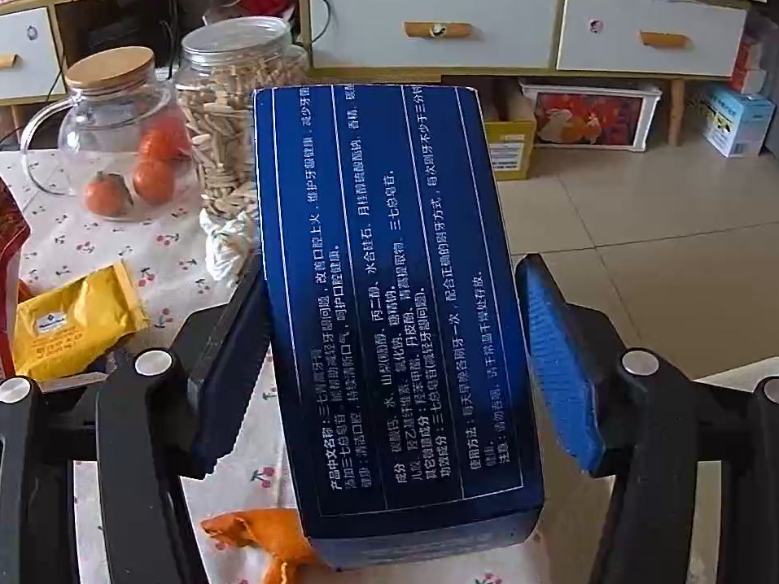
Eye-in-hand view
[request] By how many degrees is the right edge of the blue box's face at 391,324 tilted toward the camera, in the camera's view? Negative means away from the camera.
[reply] -5
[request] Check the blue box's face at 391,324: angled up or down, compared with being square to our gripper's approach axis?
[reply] up
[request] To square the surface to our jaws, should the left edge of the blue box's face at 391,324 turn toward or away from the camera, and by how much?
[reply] turn it away from the camera by 6°
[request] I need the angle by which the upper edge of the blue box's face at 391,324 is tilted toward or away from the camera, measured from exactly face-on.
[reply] away by 6°
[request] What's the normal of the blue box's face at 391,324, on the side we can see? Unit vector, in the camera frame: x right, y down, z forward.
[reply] x=0.09, y=-0.17, z=-0.98
